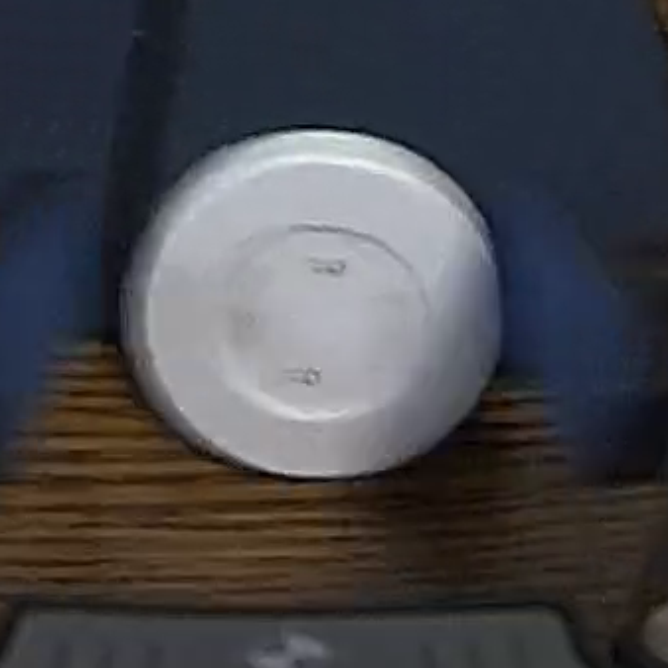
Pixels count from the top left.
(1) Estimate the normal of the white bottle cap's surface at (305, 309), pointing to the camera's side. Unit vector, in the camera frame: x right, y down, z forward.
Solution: [0.03, 0.27, -0.96]
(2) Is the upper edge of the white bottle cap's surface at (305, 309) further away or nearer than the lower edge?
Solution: nearer
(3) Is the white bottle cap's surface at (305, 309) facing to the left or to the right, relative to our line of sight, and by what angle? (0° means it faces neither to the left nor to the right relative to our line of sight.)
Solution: right by 1°
